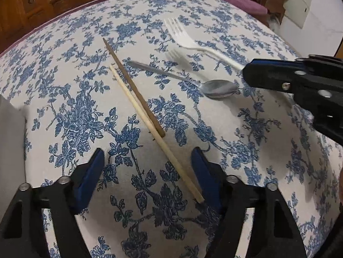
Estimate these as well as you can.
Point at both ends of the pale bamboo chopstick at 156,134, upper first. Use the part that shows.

109,66 and 202,202

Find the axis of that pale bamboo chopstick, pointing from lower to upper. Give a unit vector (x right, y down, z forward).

(-0.57, -0.76, 0.31)

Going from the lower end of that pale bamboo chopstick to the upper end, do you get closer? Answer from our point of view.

Nope

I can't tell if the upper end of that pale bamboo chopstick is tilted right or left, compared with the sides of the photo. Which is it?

Left

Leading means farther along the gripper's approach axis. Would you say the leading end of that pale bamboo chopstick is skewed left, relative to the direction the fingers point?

Yep

